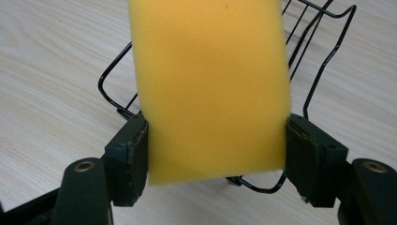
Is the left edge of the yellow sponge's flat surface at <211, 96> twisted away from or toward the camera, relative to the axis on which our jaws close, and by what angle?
Toward the camera by 1 deg
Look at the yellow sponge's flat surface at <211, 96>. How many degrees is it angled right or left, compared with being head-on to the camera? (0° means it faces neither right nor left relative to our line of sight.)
Right by 5 deg
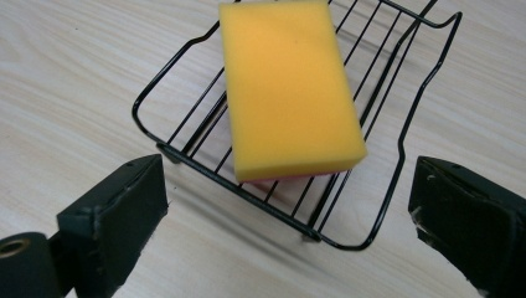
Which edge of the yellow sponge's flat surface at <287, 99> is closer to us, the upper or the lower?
The lower edge
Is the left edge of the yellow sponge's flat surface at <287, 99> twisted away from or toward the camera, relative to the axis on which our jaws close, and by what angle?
Toward the camera by 3 deg
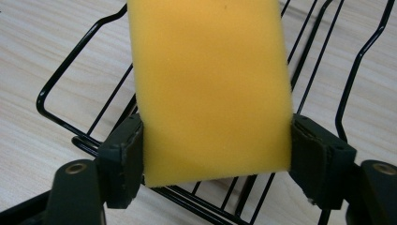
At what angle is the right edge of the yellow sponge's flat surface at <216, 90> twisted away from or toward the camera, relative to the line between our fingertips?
Away from the camera by 1 deg
